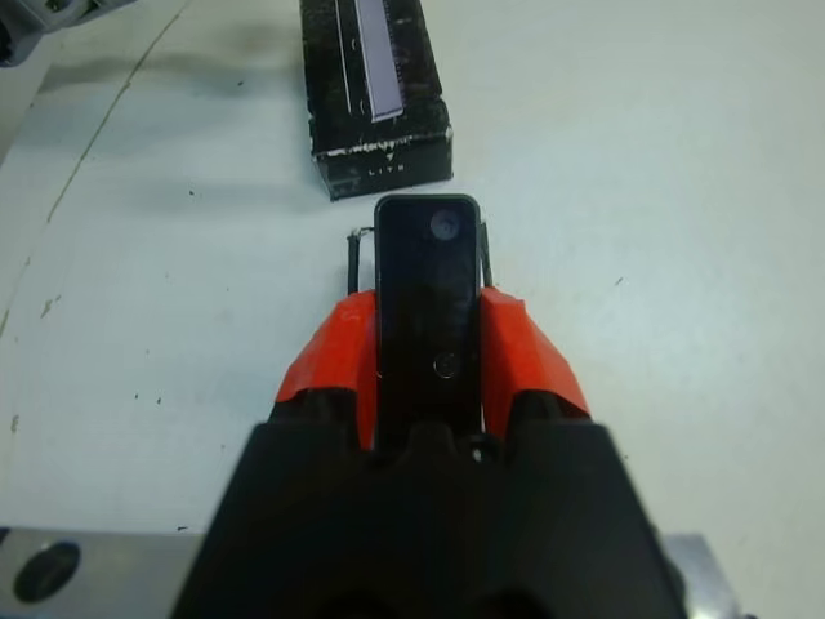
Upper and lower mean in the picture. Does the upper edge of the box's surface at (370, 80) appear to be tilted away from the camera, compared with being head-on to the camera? Yep
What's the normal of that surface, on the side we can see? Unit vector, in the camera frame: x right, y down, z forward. x=-0.06, y=-0.37, z=-0.93
